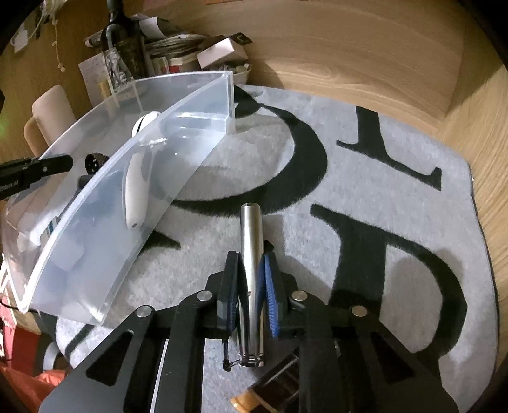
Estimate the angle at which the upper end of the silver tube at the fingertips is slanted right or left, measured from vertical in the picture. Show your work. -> Ends: upper column 250, row 203; lower column 251, row 366
Result: 0°
